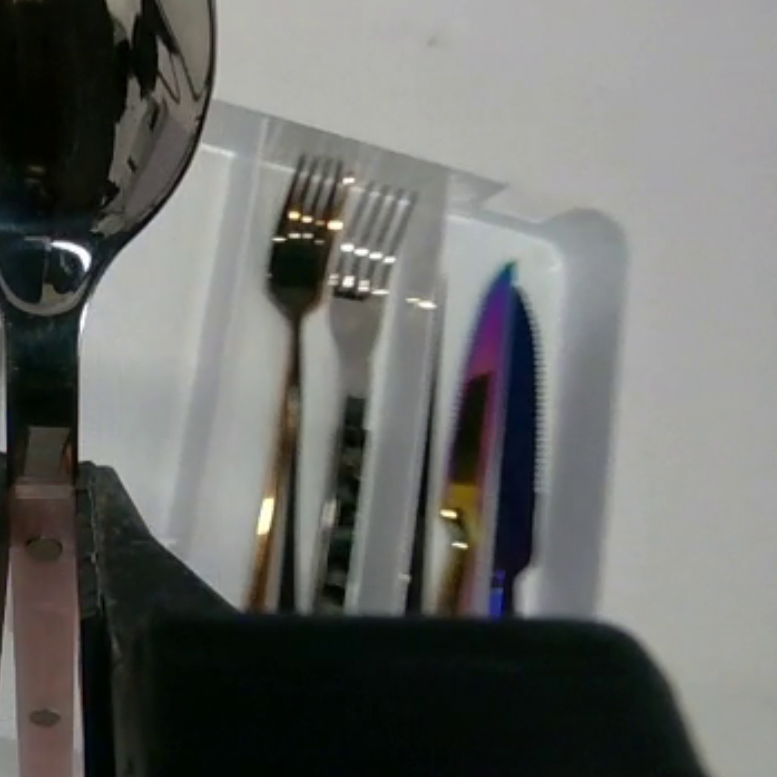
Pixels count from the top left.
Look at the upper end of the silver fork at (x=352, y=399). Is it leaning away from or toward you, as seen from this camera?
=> Away from me.
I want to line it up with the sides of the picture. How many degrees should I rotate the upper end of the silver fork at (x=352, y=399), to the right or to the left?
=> Turn it 5° to the left.
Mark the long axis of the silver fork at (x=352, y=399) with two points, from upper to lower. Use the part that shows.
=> (x=372, y=185) and (x=331, y=613)
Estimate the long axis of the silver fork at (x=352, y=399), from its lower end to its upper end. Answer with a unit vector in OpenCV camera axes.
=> (0.08, -0.96, 0.27)
